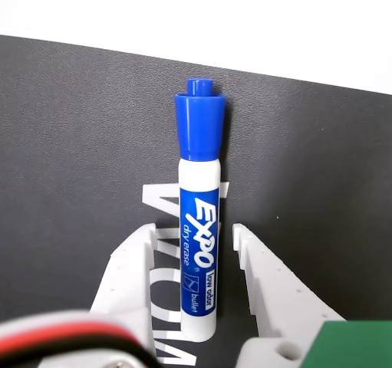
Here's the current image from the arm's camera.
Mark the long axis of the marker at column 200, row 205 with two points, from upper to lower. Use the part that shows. column 202, row 79 and column 198, row 341
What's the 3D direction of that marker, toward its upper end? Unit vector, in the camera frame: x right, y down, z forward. x=0.01, y=-0.94, z=-0.35
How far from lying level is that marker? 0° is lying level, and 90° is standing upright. 1 deg
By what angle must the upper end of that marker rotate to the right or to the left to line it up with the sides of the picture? turn it to the left by 1 deg
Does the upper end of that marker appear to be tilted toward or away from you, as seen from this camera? toward me
